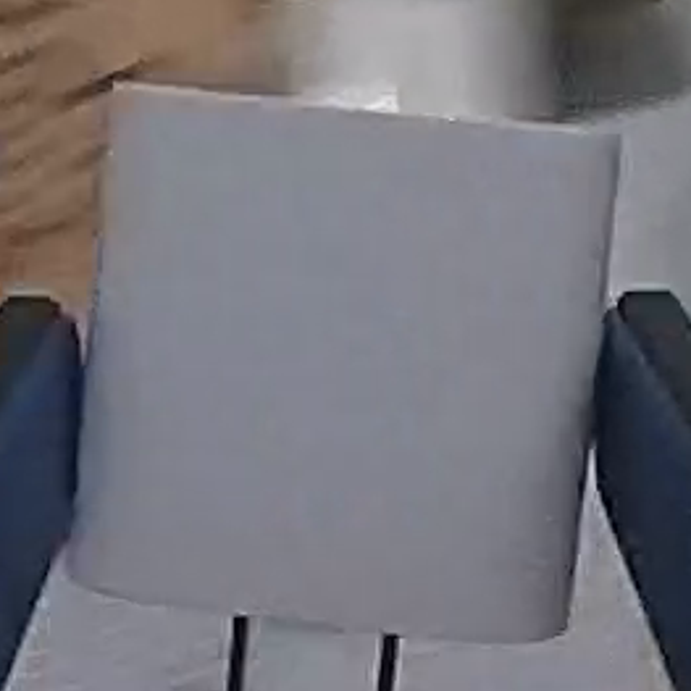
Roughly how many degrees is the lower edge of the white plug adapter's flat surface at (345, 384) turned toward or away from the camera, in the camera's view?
Away by 4 degrees.
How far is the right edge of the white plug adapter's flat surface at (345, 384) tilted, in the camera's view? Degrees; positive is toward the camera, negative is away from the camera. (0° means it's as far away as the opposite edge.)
3
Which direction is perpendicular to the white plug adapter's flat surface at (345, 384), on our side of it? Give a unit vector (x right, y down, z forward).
x=-0.06, y=0.05, z=-1.00
